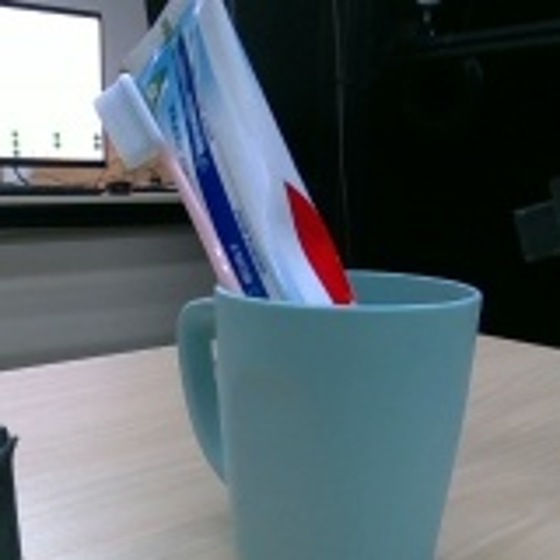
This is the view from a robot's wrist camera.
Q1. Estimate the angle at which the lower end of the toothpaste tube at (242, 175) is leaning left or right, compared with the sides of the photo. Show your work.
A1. Ends: lower (320, 320); upper (154, 14)
Result: right by 28°

